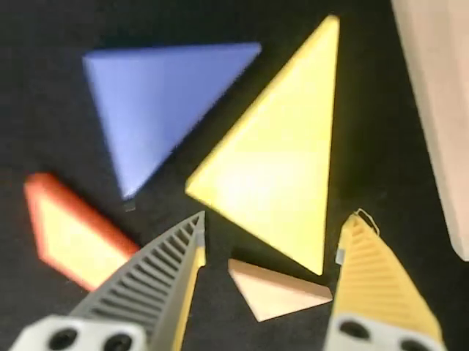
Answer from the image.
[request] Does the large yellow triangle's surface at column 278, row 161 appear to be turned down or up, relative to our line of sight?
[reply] Down.
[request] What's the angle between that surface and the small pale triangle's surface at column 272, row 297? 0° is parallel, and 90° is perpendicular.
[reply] 6 degrees.
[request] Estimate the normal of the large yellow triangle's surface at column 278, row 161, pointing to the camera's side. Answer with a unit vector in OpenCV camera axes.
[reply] (0.04, 0.48, -0.87)
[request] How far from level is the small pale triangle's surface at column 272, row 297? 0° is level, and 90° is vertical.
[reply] 6 degrees.
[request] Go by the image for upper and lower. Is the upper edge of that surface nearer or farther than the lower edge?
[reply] Nearer.
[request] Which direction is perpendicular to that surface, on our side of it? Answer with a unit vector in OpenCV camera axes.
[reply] (-0.06, 0.50, -0.87)
